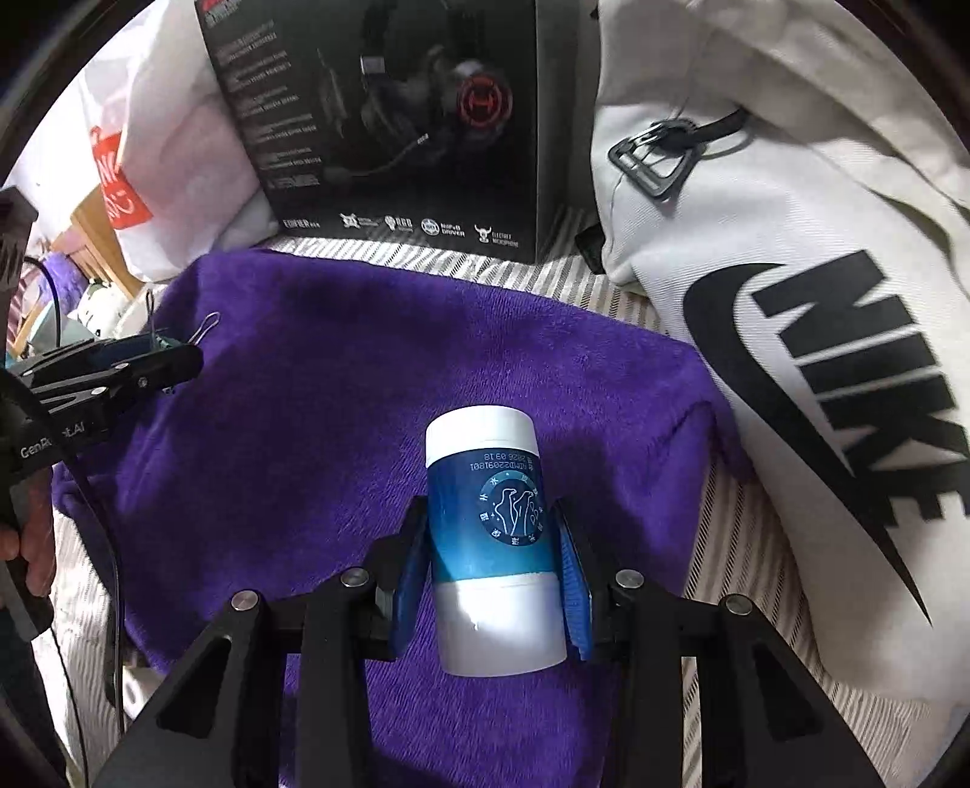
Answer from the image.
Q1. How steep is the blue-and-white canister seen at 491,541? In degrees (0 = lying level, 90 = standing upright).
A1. 1°

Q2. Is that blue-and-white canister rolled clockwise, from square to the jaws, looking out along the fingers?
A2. nope

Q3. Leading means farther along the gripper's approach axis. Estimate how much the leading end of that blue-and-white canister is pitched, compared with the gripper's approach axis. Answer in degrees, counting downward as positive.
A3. -46

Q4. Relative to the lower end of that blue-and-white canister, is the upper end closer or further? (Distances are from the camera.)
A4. further

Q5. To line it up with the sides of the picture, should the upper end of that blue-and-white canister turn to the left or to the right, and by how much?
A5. turn it to the right by 7°

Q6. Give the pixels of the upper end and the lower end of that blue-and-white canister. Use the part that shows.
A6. 474,406 and 509,675

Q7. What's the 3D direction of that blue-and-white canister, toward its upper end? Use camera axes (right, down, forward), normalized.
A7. [-0.11, -0.85, 0.52]

